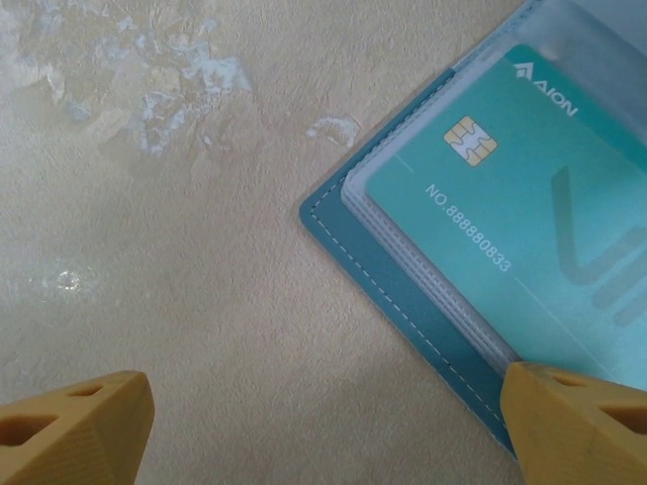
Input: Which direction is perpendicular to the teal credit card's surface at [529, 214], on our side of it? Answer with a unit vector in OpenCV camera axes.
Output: (-0.20, -0.04, -0.98)
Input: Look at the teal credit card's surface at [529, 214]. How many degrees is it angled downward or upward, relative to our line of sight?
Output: 6 degrees upward
